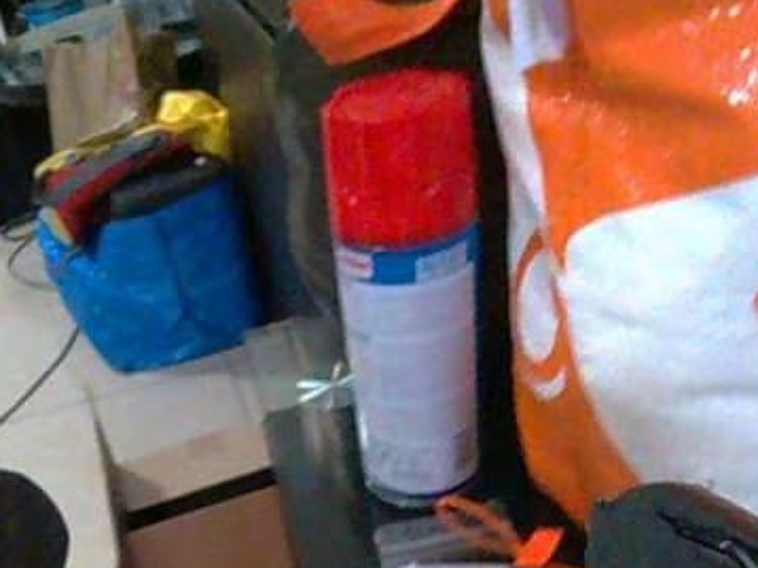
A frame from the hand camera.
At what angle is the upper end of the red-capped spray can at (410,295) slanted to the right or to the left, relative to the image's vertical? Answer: 2° left
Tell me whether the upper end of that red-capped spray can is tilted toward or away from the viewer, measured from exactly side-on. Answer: toward
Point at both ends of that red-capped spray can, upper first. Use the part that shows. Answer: (401,70) and (418,503)
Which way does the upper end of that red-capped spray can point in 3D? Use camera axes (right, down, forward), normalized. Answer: x=-0.07, y=-0.88, z=-0.47
